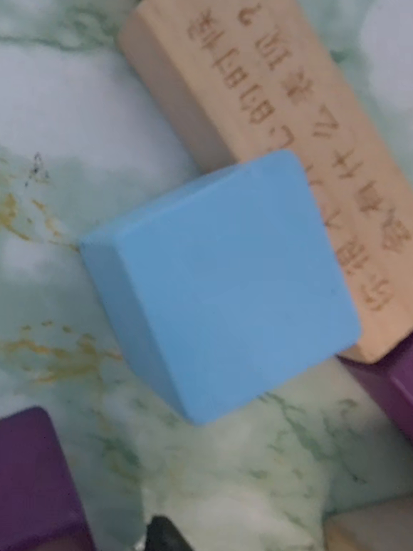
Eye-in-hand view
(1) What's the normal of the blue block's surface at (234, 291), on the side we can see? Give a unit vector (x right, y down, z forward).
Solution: x=0.40, y=0.05, z=-0.92
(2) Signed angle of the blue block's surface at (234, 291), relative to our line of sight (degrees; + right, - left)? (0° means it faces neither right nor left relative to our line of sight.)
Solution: 26
